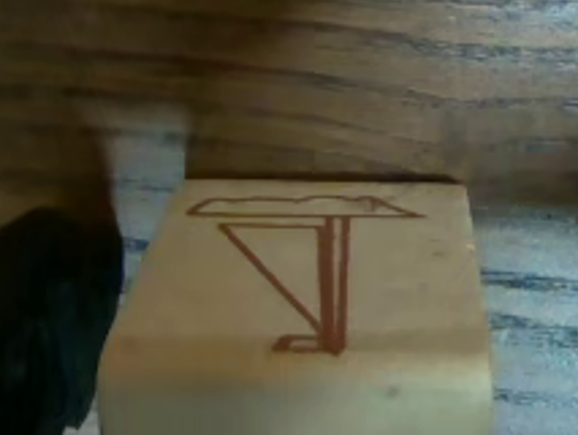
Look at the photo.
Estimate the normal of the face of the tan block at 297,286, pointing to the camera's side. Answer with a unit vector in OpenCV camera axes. (-0.01, -0.85, -0.52)
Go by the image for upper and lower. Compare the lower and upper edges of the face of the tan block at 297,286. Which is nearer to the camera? the lower edge
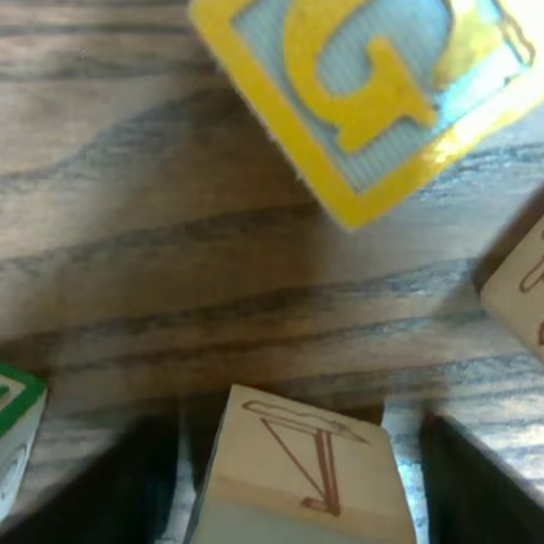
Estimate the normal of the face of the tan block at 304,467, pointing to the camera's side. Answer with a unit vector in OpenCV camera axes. (0.29, -0.91, -0.30)
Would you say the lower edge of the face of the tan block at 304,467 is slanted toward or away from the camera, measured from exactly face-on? toward the camera
